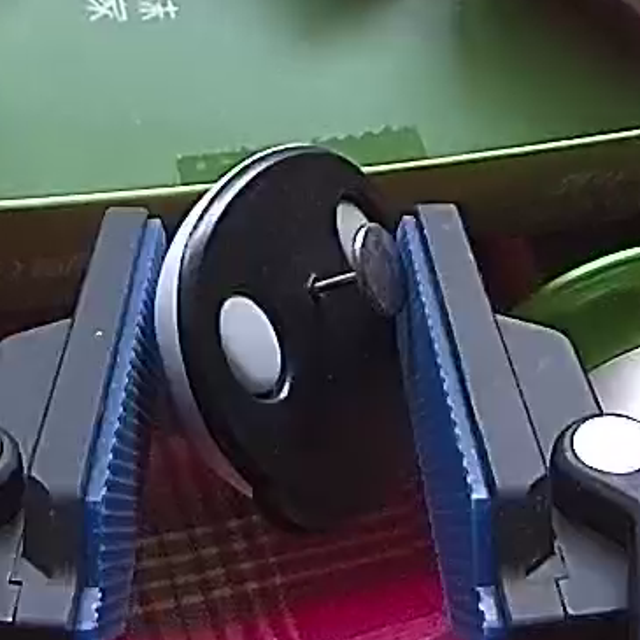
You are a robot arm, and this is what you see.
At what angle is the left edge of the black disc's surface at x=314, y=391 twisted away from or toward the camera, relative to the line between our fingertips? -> 24 degrees toward the camera.
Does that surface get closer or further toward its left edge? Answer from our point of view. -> Closer.
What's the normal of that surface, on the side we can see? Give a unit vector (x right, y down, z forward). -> [0.46, 0.03, -0.89]
